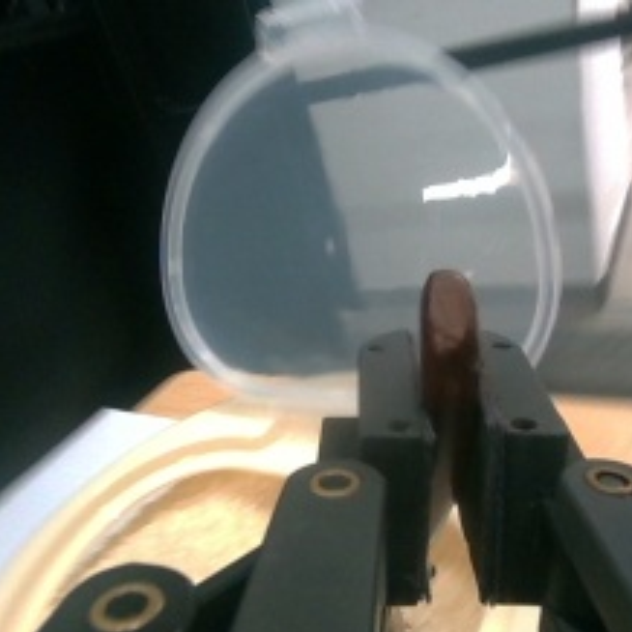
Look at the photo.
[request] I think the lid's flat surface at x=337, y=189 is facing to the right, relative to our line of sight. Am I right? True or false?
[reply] False
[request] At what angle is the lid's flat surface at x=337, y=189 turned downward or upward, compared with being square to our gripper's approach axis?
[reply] Up by 1°
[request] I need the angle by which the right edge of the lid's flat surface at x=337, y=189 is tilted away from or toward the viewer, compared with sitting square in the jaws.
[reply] Toward by 32°
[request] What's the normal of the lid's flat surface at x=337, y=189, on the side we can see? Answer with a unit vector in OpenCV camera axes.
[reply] x=-0.61, y=0.20, z=-0.77
